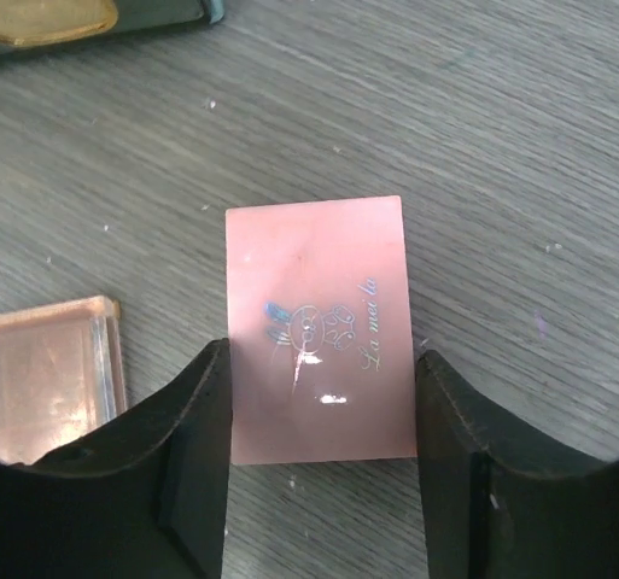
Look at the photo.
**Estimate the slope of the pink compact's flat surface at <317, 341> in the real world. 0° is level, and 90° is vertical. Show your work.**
Normal (right, down, forward): x=-0.12, y=-0.13, z=-0.98
Up: x=-0.13, y=-0.17, z=-0.98
Result: 2 degrees

